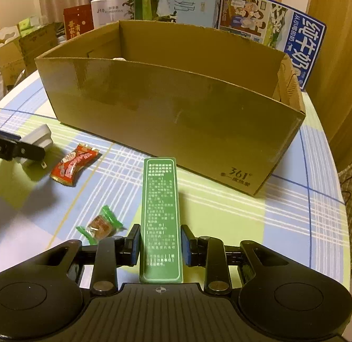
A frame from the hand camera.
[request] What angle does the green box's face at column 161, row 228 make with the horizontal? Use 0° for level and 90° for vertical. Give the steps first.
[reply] Normal (right, down, forward): (0.04, -0.62, -0.78)
Up: (0.07, -0.59, -0.80)
Result: 3°
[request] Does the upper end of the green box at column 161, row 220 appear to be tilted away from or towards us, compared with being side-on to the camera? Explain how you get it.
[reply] Ends: upper column 161, row 157; lower column 161, row 283
Axis, lower to upper (right, down, forward): (-0.04, -0.78, 0.62)
Result: away
